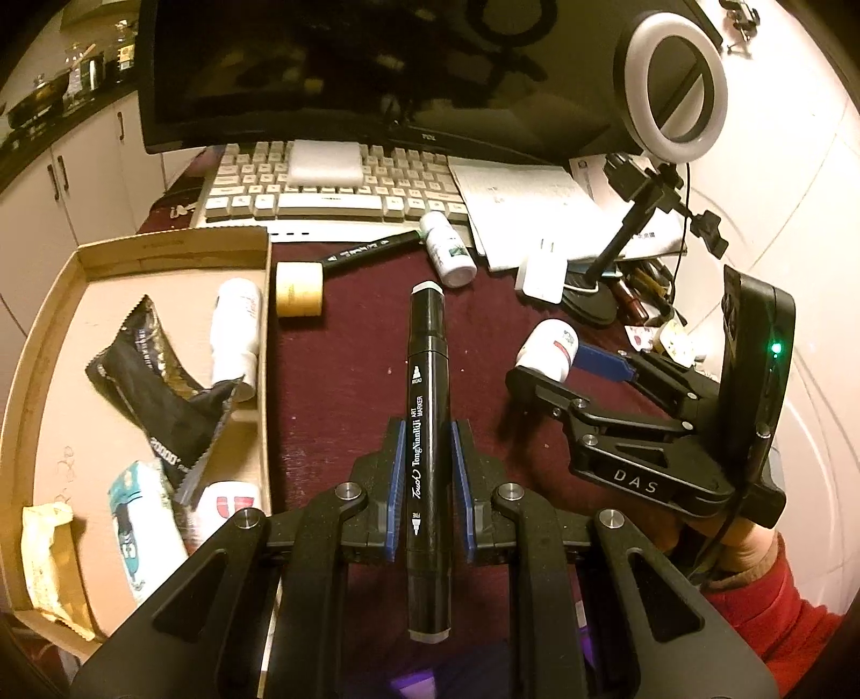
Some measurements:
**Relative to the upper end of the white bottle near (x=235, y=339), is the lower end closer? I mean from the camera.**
yes

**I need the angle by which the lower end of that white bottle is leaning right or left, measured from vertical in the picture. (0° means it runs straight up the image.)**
left by 3°

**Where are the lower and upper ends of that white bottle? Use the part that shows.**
(x=234, y=400) and (x=241, y=278)

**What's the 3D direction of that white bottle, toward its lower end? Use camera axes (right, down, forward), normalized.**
[0.27, 0.84, -0.47]

